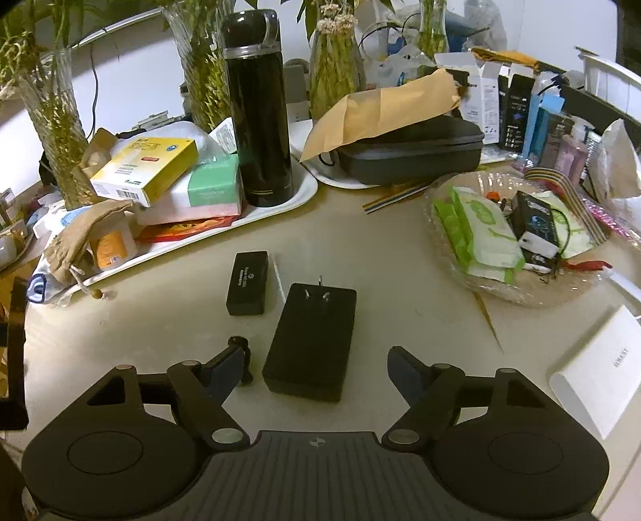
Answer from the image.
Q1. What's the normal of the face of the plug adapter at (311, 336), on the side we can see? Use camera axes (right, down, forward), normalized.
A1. [-0.07, -0.71, -0.70]

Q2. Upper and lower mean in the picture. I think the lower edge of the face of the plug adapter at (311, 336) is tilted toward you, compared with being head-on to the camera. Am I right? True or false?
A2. true

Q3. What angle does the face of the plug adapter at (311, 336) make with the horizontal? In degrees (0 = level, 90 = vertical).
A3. 2 deg

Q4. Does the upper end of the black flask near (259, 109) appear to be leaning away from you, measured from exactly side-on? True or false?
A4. false

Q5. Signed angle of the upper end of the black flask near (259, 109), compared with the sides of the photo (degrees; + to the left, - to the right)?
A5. 7

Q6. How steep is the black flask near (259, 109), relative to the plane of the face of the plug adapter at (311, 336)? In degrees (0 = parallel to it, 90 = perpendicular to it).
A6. 88 deg

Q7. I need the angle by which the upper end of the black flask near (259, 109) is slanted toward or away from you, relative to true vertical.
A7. 1 deg toward

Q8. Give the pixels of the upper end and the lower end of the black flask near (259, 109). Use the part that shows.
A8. (248, 10) and (273, 210)

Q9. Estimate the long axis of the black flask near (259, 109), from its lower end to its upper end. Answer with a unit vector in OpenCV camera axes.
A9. [-0.03, -0.72, -0.69]

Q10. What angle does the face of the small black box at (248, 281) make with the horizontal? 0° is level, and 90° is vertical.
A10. 3 deg

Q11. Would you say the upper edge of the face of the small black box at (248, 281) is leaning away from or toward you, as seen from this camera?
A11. away

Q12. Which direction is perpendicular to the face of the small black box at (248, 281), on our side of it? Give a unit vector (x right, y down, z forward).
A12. [-0.05, -0.69, -0.72]

